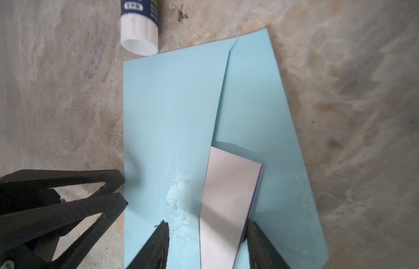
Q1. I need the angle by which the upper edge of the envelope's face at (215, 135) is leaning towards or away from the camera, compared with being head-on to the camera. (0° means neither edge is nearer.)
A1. 2° towards

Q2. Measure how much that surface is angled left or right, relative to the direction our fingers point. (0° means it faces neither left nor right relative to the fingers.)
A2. 30° left

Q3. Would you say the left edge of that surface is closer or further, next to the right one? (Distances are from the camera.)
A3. Further

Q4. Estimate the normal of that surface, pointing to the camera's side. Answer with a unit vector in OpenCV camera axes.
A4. x=-0.45, y=0.02, z=-0.89

